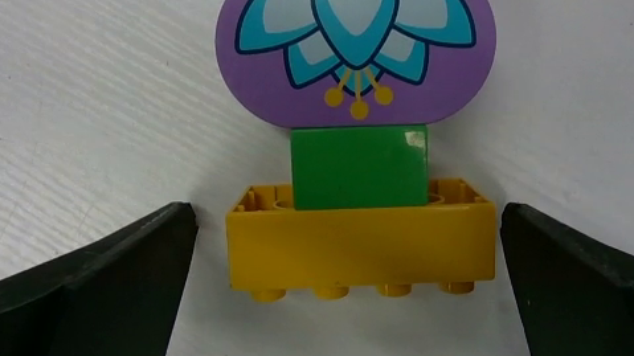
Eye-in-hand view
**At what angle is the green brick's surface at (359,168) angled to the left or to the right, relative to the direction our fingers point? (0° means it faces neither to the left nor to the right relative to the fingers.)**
2 degrees right

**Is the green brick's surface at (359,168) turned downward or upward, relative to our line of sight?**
down

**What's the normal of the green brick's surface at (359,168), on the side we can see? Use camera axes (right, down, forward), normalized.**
[-0.04, 0.22, -0.98]

